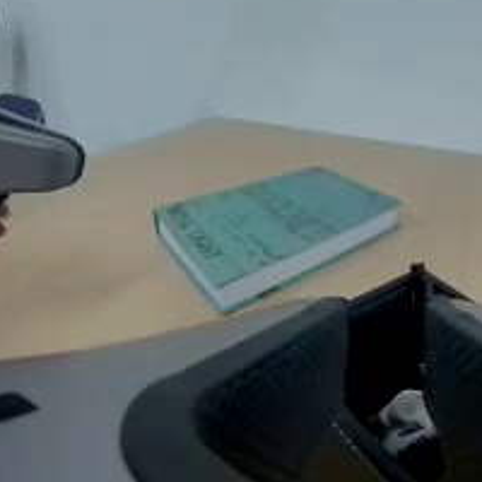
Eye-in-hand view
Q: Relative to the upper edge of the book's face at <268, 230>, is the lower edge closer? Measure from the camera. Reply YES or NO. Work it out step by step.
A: Normal (right, down, forward): [-0.07, -0.84, -0.54]
Result: YES
